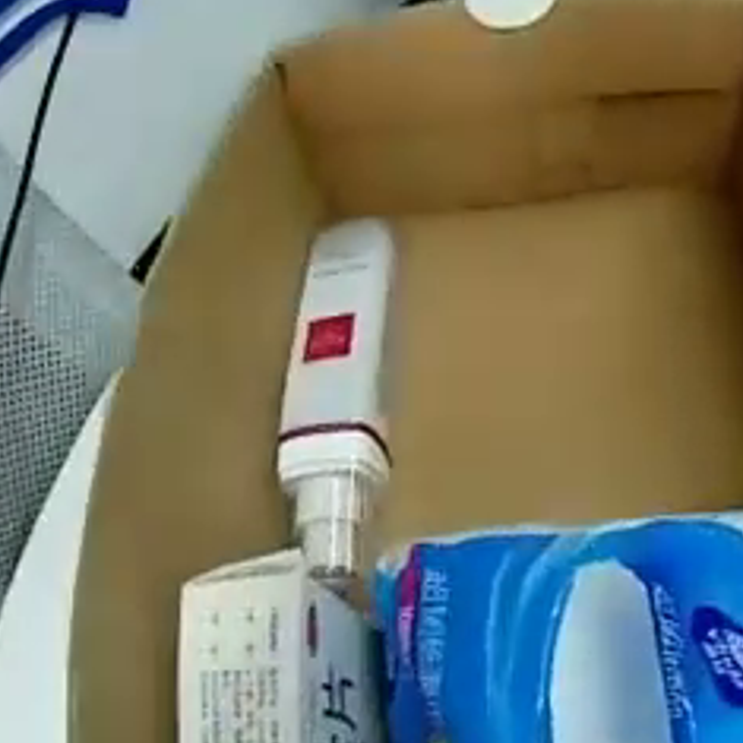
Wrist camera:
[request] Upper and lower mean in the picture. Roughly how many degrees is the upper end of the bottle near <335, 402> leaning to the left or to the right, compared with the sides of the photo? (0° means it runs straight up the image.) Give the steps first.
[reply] Ends: upper <362, 218>; lower <326, 589>
Result: 5° to the right
